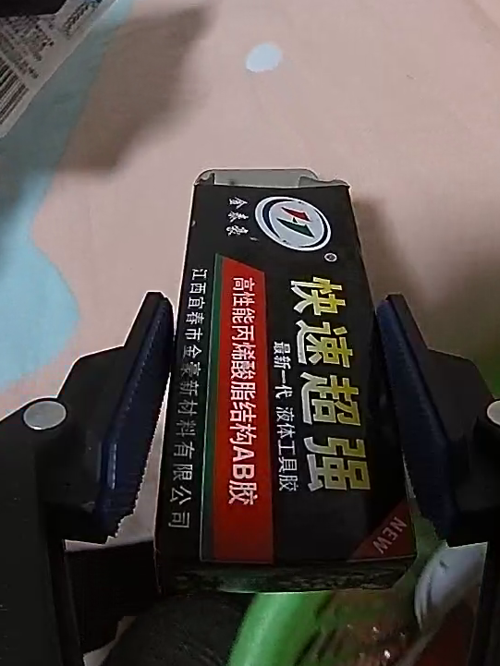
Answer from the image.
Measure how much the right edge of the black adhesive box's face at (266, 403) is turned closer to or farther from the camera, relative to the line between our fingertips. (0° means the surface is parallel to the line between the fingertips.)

6 degrees farther from the camera

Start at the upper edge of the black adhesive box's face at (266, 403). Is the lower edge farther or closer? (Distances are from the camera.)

closer

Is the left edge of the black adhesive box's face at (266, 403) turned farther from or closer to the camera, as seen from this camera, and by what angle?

7 degrees closer to the camera

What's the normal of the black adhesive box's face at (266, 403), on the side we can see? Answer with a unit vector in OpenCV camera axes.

[0.08, -0.62, -0.78]

